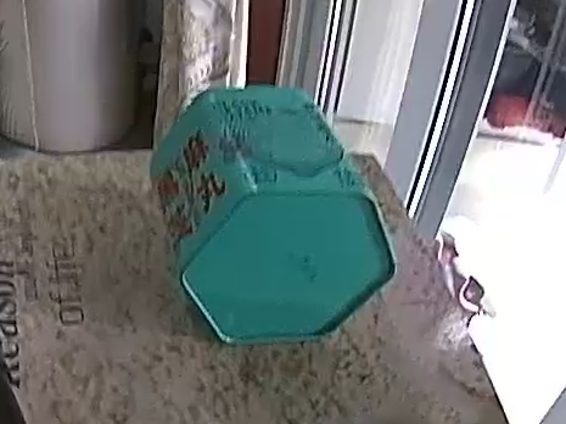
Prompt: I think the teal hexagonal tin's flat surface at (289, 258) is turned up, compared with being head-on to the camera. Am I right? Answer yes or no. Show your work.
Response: Normal (right, down, forward): x=0.30, y=0.62, z=-0.73
Result: No.

